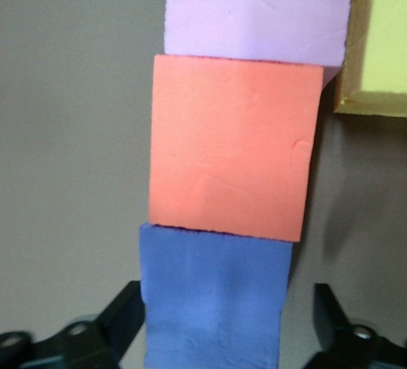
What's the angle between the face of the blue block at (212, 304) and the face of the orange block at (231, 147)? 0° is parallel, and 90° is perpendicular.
2°
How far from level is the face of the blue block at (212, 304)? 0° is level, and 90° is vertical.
2°
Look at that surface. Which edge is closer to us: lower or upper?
The upper edge
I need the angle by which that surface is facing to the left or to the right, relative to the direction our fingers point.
To the left by 6°
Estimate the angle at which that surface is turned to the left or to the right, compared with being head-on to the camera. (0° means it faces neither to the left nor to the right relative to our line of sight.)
To the left by 14°
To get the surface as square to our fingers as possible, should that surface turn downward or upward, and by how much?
Turn it upward by 6°
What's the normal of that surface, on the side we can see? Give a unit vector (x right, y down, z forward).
(-0.24, 0.18, -0.95)
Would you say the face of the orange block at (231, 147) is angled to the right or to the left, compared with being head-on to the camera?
To the left
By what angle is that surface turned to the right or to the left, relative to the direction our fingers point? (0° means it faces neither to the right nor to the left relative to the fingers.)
To the left by 6°
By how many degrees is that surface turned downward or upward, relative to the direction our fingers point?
Downward by 4°
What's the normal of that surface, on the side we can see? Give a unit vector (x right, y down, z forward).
(-0.25, 0.14, -0.96)
